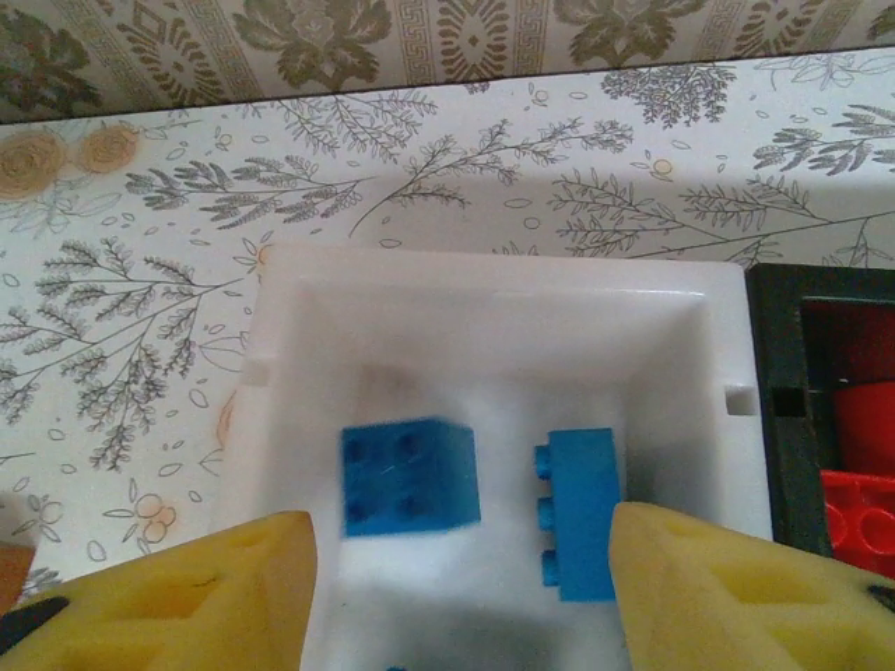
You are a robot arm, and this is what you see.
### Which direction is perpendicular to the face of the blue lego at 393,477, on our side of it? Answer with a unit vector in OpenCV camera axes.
[-0.08, -0.28, -0.96]

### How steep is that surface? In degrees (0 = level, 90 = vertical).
4°

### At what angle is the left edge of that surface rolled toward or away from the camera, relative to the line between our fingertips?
3° away

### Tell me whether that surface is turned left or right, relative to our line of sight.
Left

